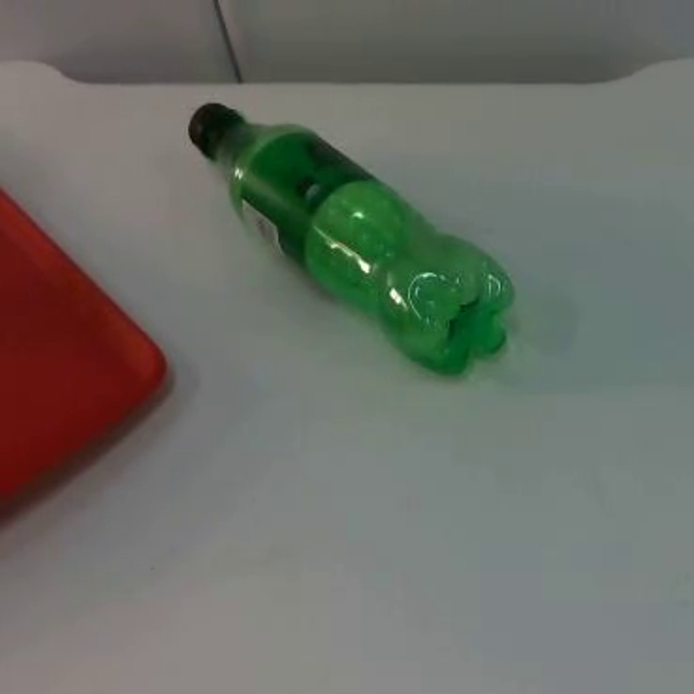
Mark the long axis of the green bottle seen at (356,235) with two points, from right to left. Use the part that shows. (498,349) and (198,108)
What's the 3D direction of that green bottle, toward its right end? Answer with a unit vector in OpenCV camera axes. [0.59, 0.52, -0.61]
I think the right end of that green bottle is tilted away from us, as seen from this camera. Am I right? No.
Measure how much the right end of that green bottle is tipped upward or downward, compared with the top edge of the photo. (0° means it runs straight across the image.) 39 degrees down.
